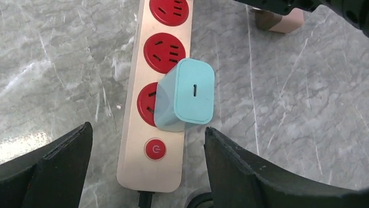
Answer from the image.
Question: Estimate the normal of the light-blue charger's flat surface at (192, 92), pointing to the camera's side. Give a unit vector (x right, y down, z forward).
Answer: x=0.25, y=-0.22, z=-0.94

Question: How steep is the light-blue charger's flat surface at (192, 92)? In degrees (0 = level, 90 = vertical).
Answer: 8°

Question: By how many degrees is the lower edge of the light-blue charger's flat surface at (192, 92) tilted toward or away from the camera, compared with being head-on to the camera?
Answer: 16° toward the camera

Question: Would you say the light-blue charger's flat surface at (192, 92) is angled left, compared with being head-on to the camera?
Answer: no

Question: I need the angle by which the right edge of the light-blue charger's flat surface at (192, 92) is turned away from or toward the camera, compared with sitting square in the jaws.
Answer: 9° away from the camera

